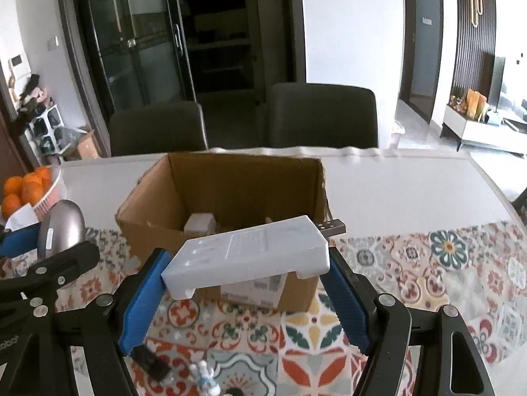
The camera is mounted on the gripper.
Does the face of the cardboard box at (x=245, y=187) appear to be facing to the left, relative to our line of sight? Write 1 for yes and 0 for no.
1
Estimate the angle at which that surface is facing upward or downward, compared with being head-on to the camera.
down by 38 deg
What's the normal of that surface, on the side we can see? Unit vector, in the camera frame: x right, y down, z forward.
x=-0.18, y=0.63, z=-0.76
